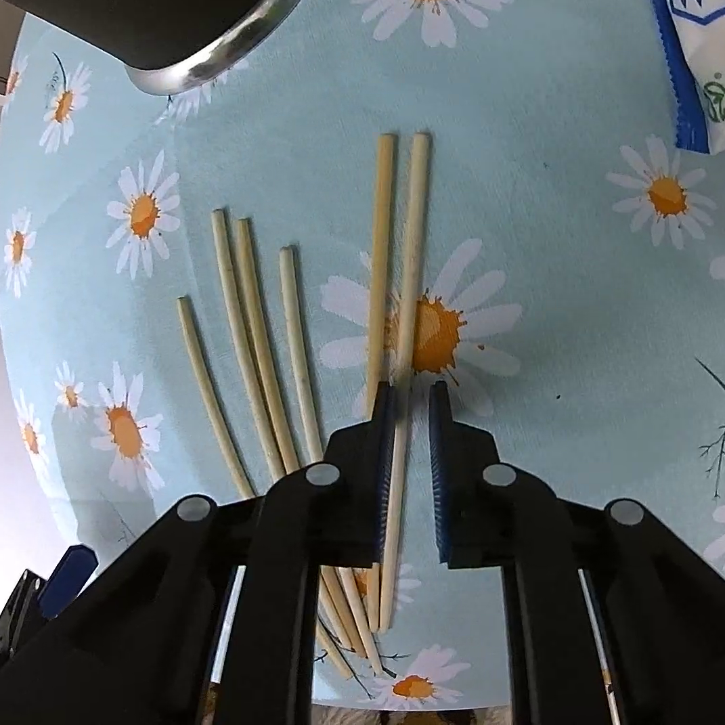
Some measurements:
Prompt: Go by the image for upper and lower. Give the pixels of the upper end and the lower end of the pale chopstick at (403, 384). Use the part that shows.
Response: (421, 132) and (386, 630)

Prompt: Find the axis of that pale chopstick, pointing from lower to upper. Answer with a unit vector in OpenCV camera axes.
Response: [0.06, -0.98, -0.19]

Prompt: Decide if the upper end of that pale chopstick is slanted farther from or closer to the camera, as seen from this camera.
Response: closer

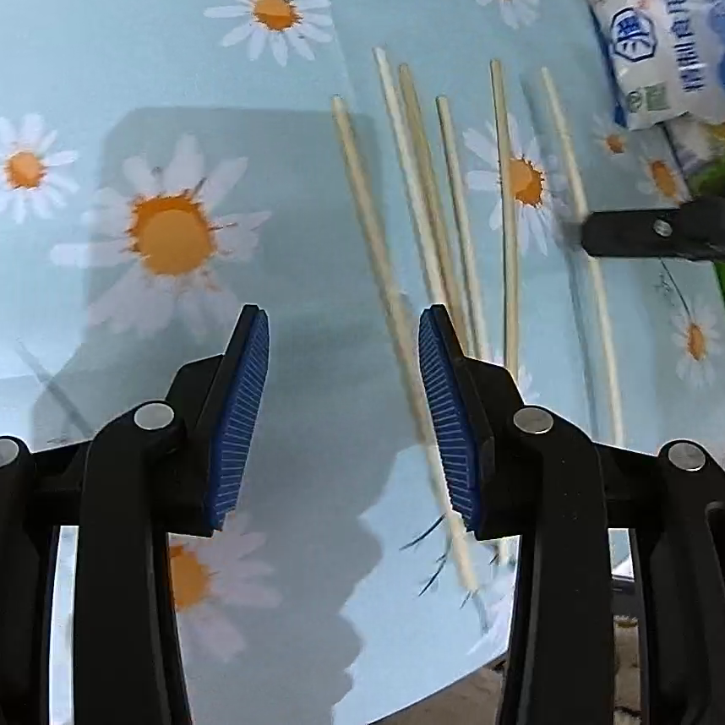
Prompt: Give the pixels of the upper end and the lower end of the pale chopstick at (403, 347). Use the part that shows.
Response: (334, 96) and (470, 593)

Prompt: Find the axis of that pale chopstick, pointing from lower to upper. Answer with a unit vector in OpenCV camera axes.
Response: [-0.26, -0.97, -0.04]

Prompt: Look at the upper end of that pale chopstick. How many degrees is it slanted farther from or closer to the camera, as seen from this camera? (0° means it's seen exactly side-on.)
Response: closer by 2 deg

